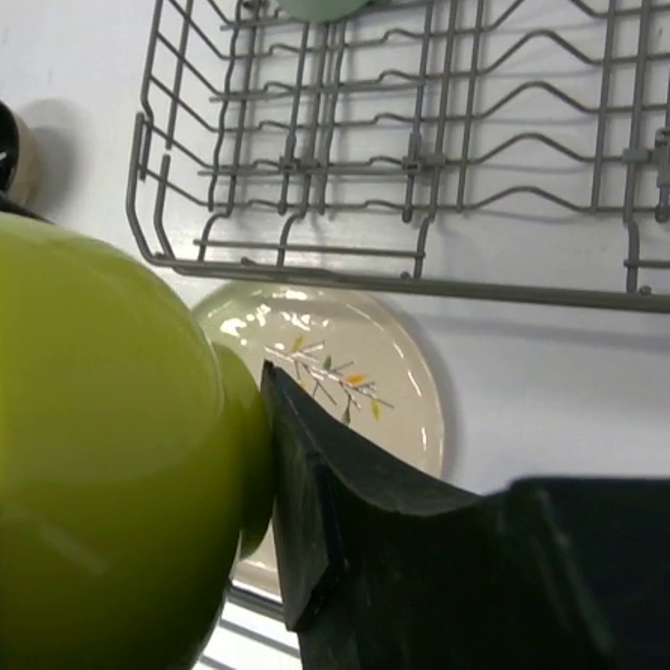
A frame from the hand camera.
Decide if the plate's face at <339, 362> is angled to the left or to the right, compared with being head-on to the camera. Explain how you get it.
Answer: Normal (right, down, forward): (-0.27, -0.09, -0.96)
Result: To the left.
